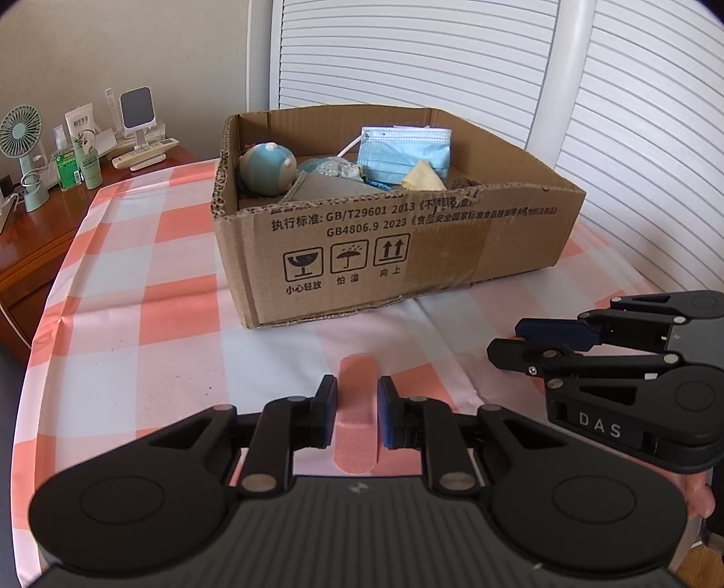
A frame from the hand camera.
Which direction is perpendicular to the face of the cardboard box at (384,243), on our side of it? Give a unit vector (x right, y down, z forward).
(0.33, 0.67, -0.67)
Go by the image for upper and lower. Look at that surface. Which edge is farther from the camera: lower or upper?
lower
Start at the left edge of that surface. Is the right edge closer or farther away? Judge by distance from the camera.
farther away
